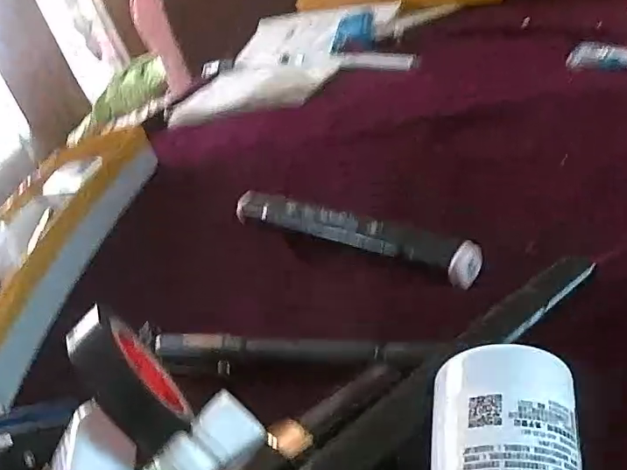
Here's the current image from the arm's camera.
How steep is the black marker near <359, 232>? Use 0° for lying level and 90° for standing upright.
1 degree.
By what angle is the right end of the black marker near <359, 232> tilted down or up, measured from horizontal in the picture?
Down by 15 degrees.
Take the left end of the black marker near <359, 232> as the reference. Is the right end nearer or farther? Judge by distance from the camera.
Nearer.
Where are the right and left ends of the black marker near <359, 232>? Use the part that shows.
<481, 265> and <238, 202>
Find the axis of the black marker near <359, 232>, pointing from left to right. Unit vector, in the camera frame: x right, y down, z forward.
[0.64, 0.19, -0.74]
